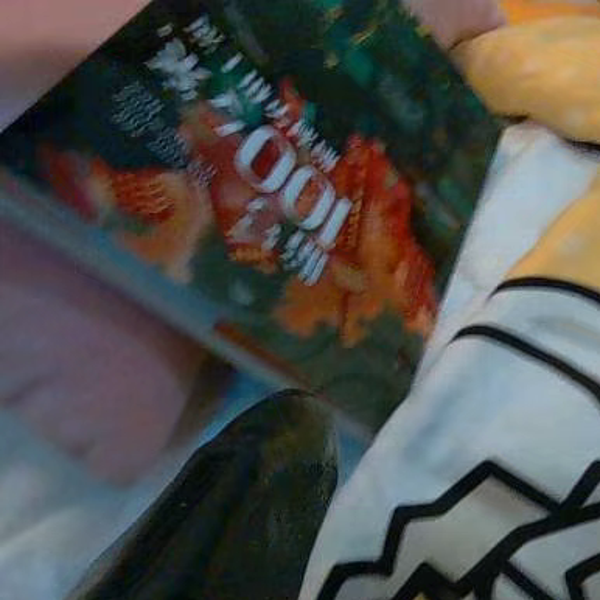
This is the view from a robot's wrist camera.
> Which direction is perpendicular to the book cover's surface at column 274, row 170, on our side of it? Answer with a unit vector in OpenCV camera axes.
[0.58, -0.28, -0.76]
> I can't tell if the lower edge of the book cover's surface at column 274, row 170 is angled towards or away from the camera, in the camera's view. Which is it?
Towards.
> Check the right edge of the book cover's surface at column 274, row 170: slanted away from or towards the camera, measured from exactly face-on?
Away.
